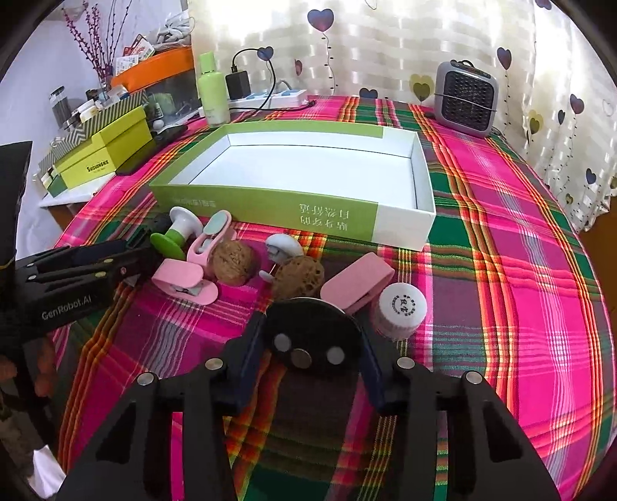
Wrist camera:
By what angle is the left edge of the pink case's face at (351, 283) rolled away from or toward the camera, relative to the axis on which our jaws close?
0°
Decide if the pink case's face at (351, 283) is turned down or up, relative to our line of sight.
Up
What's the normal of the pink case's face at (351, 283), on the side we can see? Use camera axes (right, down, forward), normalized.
[0.00, -0.68, -0.73]
